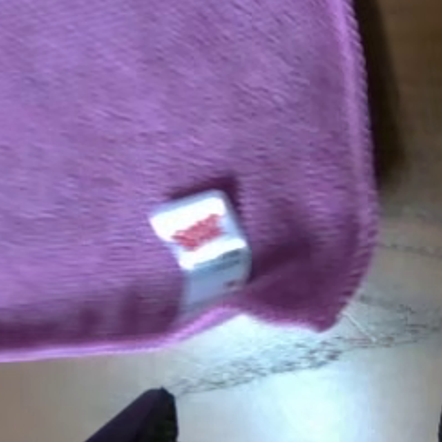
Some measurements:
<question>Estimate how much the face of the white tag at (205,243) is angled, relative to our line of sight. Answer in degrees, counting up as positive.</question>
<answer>-21</answer>
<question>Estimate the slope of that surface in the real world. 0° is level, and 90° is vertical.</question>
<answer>4 degrees</answer>
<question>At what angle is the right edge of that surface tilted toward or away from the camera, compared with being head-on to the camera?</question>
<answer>Toward the camera by 26 degrees</answer>
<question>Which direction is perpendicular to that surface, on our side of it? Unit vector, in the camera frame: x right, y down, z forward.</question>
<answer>(-0.39, 0.29, -0.87)</answer>
